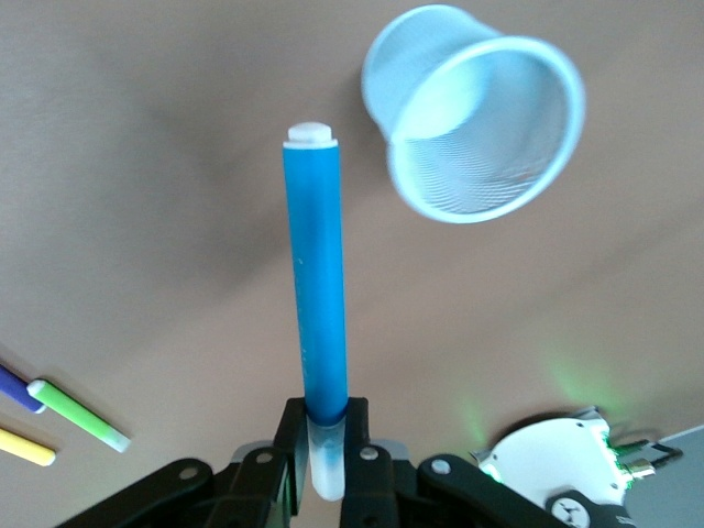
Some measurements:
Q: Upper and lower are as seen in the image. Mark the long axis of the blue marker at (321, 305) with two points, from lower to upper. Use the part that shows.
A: (331, 500) and (312, 123)
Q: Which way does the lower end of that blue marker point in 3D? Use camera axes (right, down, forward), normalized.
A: x=0.02, y=0.92, z=0.39
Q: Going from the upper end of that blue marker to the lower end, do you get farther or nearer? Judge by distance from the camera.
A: farther
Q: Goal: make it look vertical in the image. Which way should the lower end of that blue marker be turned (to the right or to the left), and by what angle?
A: turn it 3 degrees to the left
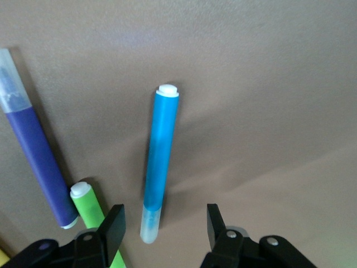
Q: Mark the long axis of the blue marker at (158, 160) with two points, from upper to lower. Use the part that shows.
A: (167, 84) and (147, 243)
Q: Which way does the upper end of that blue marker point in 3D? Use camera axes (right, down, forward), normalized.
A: x=0.15, y=-0.91, z=-0.38
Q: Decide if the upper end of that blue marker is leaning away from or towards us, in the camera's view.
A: towards us
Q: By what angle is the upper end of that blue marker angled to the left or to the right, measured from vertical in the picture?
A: 7 degrees to the right
